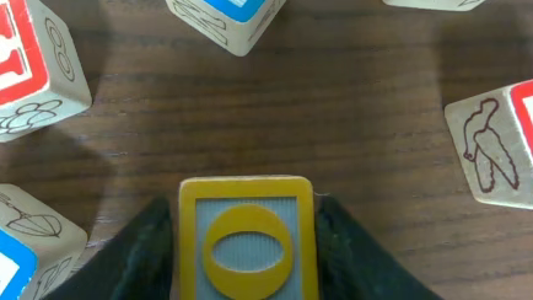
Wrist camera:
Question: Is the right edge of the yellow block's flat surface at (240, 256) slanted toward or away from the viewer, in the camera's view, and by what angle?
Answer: Toward the viewer by 4°.

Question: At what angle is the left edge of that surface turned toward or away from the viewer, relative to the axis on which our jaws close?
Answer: Away from the viewer by 5°.

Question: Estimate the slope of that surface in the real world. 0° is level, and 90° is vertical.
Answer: 7°.

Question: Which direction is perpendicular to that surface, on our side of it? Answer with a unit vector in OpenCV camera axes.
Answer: (-0.01, -0.14, -0.99)

